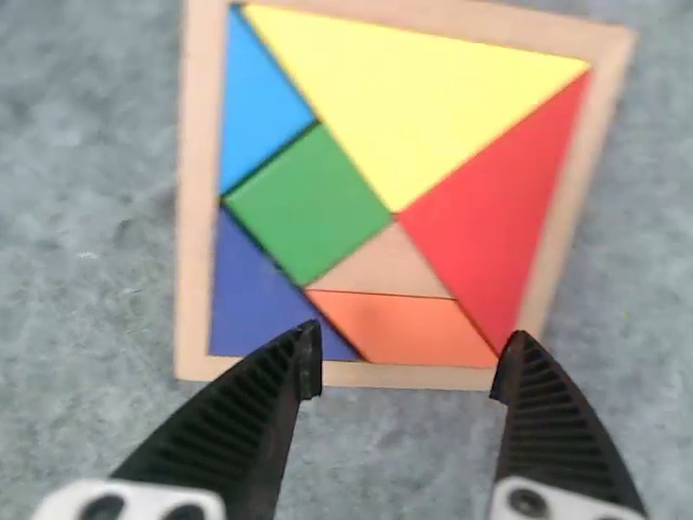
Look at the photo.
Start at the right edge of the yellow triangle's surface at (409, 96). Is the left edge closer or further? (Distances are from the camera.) Closer.
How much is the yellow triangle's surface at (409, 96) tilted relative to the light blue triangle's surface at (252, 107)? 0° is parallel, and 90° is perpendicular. 1 degree.
